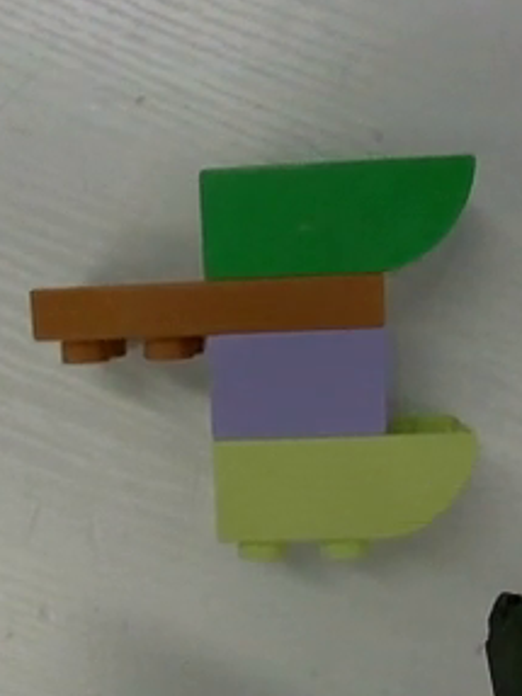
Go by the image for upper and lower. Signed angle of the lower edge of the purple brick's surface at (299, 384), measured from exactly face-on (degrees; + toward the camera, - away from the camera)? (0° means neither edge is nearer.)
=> -5
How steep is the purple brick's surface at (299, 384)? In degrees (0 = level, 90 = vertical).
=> 1°
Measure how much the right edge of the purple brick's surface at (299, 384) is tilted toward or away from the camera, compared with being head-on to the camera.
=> Toward the camera by 2°
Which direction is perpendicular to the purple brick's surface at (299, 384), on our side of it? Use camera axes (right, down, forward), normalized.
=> x=-0.08, y=0.05, z=-1.00
